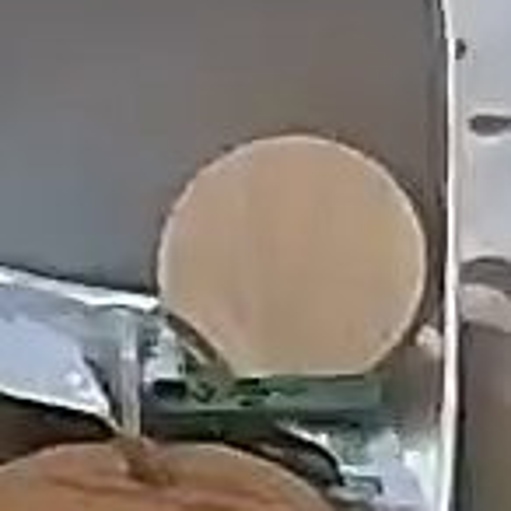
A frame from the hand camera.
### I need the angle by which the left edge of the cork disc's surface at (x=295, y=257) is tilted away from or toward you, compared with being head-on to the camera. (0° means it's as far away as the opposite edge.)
Away from me by 6 degrees

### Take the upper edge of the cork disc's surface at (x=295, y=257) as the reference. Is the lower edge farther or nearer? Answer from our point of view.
Nearer

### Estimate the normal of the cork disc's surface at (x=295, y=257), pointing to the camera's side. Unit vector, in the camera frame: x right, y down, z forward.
(-0.12, -0.30, -0.95)

